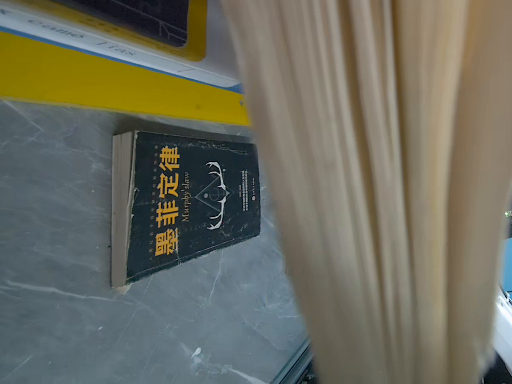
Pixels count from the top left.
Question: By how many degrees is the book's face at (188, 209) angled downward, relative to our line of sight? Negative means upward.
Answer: -2

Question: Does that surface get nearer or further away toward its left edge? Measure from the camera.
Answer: Nearer

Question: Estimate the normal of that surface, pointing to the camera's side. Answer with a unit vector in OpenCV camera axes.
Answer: x=0.79, y=-0.05, z=-0.62

